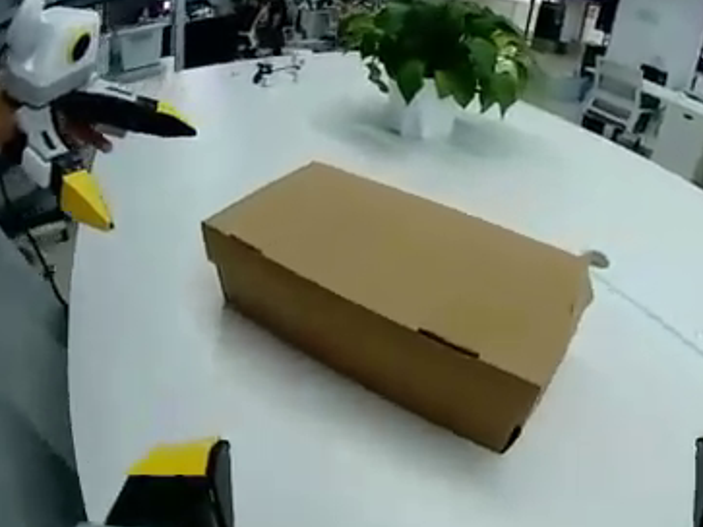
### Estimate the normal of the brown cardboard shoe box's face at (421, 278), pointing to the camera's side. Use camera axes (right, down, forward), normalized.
[-0.01, -0.80, -0.60]

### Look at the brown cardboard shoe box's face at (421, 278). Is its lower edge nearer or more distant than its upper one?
Nearer.

